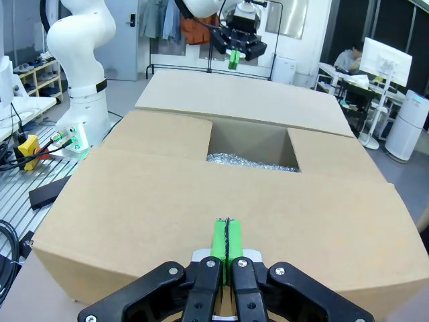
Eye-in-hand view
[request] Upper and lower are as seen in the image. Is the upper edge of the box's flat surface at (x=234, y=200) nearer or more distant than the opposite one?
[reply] more distant
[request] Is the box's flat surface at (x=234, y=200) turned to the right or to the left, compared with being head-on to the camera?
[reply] right
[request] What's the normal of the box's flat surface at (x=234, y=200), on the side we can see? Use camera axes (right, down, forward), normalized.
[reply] x=0.10, y=-0.83, z=-0.54
